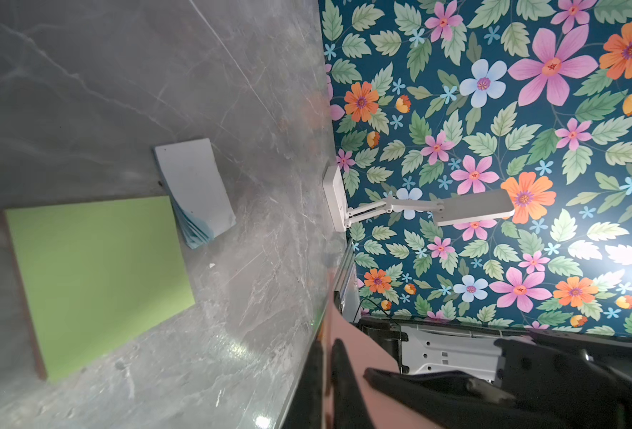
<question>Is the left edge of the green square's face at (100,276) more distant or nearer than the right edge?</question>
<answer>nearer</answer>
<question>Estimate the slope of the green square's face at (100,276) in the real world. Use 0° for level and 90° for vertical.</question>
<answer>1°</answer>
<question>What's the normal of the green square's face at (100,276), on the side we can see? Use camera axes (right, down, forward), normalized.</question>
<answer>(0.93, -0.02, -0.36)</answer>
